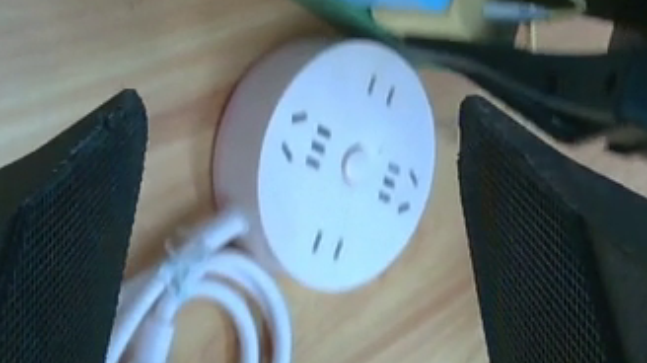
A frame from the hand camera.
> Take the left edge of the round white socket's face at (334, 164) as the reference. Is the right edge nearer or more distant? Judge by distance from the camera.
More distant.
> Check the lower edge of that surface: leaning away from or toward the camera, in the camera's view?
Away.
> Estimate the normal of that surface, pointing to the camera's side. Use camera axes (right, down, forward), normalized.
(0.67, 0.19, -0.71)
